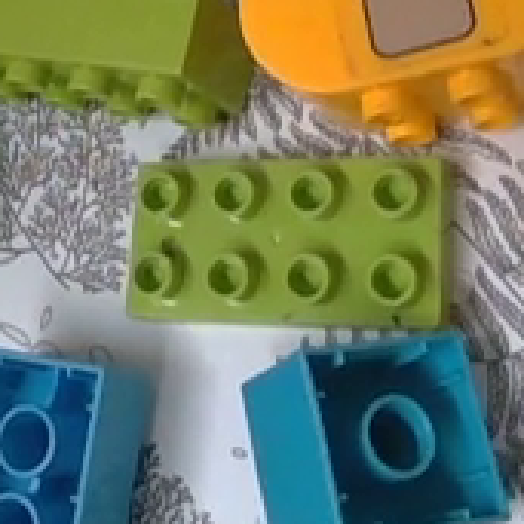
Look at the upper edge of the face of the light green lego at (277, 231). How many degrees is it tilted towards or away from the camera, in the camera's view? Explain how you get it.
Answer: Normal (right, down, forward): [-0.35, -0.16, -0.92]
Result: 11 degrees away
